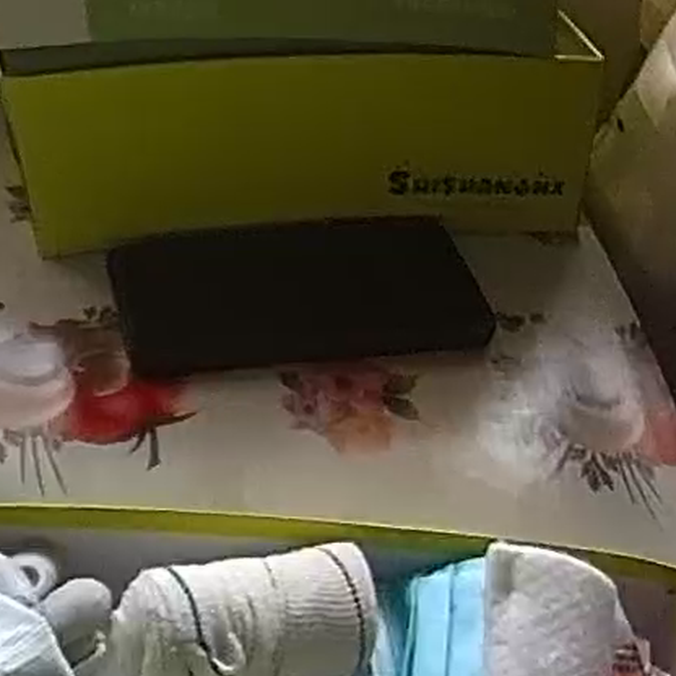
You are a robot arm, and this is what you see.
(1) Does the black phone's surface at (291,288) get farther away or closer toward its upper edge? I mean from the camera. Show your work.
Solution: Normal (right, down, forward): (0.10, -0.71, -0.70)
Result: farther away
